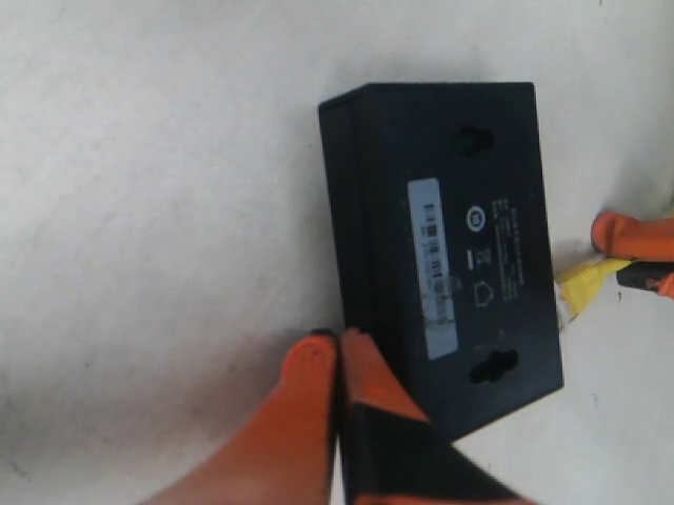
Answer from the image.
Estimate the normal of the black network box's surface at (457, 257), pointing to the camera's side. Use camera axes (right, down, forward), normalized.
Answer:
(0.52, 0.02, -0.86)
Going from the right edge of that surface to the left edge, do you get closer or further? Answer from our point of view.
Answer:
Closer.
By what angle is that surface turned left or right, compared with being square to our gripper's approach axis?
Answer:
Right by 33°.
